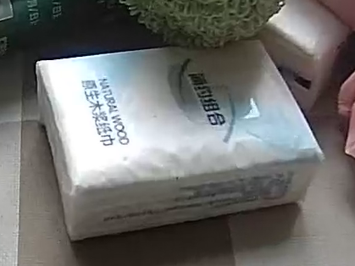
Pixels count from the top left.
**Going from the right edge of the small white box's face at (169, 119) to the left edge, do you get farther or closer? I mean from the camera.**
closer

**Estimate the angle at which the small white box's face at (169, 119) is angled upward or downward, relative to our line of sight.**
42° upward

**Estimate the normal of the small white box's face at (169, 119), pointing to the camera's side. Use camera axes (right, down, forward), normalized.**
(0.16, -0.65, -0.75)

